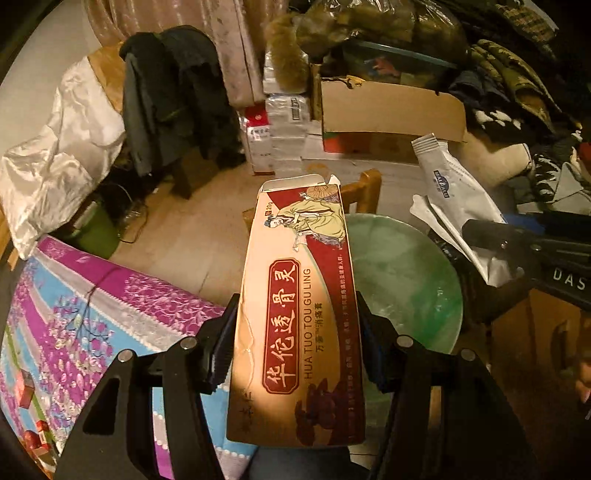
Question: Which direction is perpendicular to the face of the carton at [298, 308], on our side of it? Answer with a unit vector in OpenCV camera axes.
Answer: [-0.12, -0.65, -0.75]

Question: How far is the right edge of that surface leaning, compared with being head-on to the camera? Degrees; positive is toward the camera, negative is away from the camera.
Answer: 7

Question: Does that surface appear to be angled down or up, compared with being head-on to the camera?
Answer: Up

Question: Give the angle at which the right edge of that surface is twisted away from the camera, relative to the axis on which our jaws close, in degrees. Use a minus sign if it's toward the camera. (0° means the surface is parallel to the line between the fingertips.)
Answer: -7

